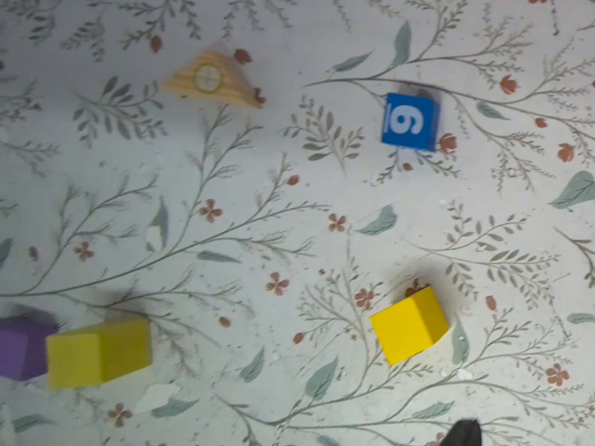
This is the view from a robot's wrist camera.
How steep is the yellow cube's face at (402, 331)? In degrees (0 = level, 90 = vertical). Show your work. Normal (right, down, forward): (-0.58, 0.03, -0.81)
Up: (-0.56, 0.03, -0.83)
Result: 1°.
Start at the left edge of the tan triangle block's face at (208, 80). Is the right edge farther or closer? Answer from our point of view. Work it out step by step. Normal (right, down, forward): (-0.55, 0.05, -0.83)
Result: Closer.
